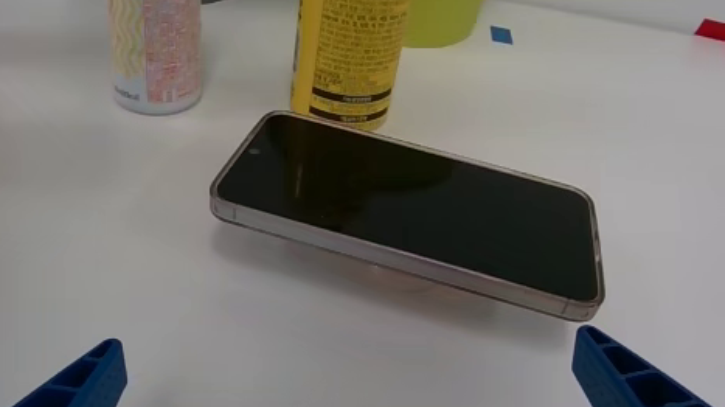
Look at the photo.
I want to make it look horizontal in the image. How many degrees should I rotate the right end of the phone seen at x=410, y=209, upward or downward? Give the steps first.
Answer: Ends: right x=610, y=271; left x=222, y=151
Result: Turn it up by 17°
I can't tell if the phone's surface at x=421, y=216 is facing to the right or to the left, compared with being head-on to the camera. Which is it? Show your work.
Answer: Normal (right, down, forward): x=0.16, y=-0.77, z=-0.62
Result: Right
